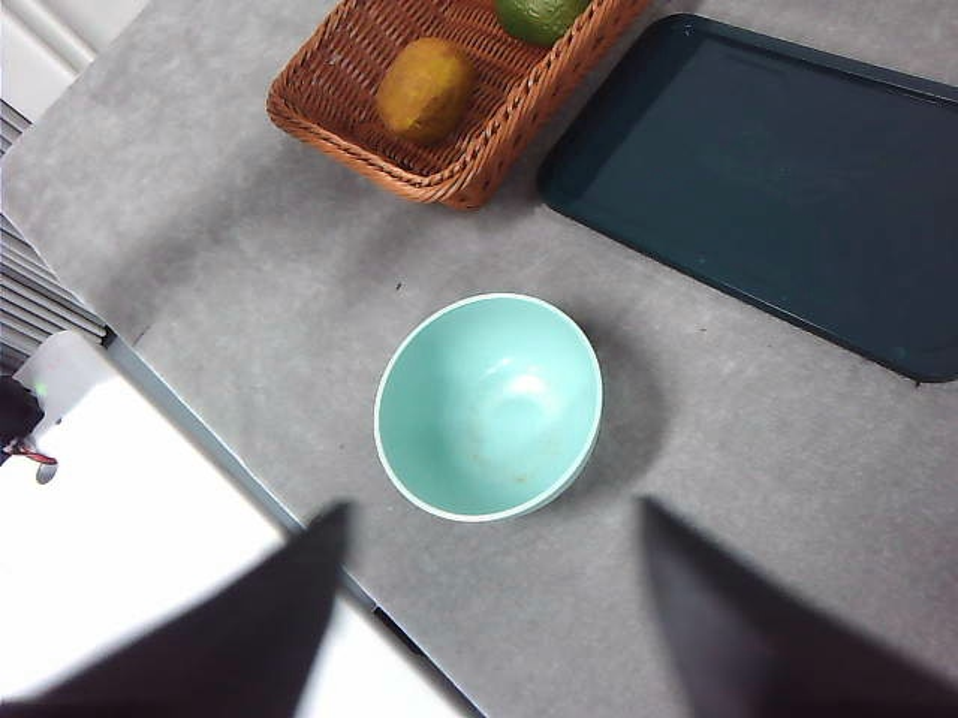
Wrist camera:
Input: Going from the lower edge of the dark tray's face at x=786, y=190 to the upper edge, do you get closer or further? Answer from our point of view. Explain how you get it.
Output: Normal (right, down, forward): (-0.34, -0.38, -0.86)
Result: Further
